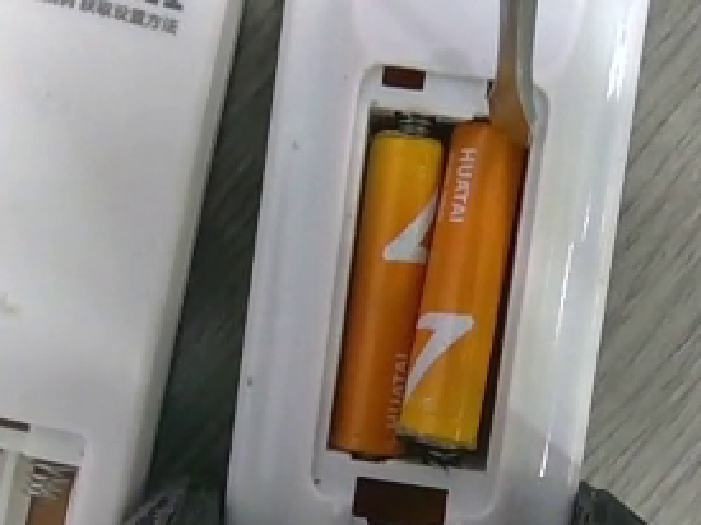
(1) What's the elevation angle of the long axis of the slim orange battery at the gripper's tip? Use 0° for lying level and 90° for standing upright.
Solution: 2°
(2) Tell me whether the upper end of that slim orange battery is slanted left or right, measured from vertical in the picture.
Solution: right
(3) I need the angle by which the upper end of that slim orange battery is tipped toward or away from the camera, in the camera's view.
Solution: 2° away
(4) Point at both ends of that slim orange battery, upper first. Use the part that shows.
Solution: x=414, y=117 and x=357, y=455
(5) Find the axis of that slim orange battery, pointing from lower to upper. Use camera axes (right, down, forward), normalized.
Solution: [0.17, -0.98, 0.05]
